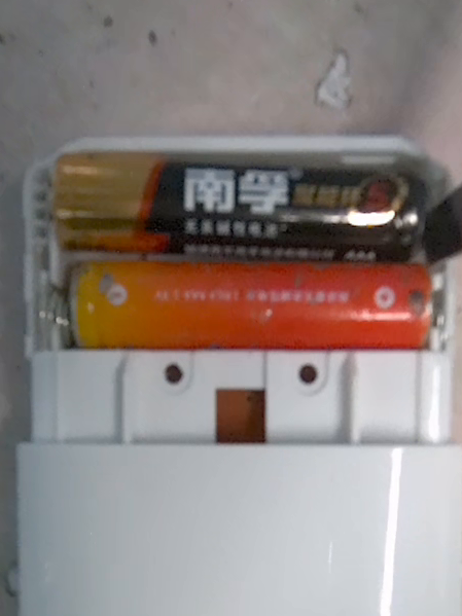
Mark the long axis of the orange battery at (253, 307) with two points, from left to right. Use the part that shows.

(69, 305) and (439, 310)

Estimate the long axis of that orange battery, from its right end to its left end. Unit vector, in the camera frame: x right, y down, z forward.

x=-1.00, y=-0.01, z=0.01

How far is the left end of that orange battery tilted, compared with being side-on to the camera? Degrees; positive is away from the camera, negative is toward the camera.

-2

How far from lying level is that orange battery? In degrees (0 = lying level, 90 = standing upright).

1 deg.

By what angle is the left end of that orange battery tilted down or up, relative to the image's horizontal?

Up by 1 deg.

